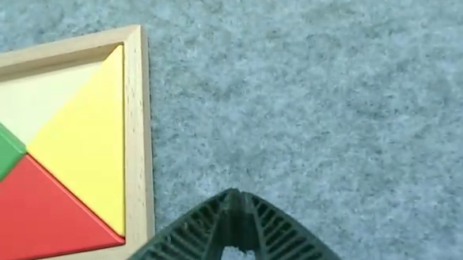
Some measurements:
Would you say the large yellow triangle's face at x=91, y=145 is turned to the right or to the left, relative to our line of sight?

Left

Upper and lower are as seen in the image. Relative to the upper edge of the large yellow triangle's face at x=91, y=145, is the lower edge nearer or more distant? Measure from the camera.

Nearer

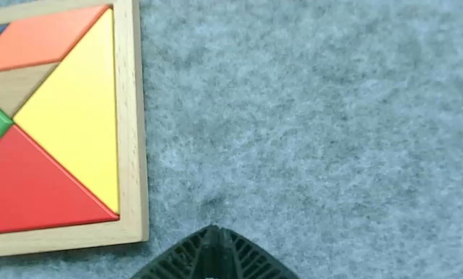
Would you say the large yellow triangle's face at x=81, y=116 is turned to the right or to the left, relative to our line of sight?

Left

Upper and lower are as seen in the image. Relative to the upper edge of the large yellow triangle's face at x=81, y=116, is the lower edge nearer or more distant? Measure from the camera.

Nearer

